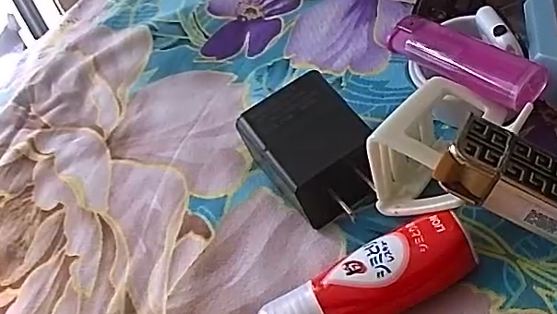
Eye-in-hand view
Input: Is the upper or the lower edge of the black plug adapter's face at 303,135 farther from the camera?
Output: The upper edge
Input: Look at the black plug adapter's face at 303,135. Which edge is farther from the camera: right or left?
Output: The left edge
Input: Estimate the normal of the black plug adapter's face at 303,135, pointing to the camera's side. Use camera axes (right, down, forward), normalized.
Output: x=-0.34, y=-0.59, z=-0.73
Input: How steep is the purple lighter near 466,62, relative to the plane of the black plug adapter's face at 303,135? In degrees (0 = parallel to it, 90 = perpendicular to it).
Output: 10°
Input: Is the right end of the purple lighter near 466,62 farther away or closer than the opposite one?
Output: Closer
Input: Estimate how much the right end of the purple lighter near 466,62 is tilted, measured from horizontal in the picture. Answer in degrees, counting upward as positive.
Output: -25
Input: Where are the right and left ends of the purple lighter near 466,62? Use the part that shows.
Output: 540,97 and 392,28
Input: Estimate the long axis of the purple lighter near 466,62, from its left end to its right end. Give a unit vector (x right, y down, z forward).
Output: x=0.44, y=0.42, z=-0.79
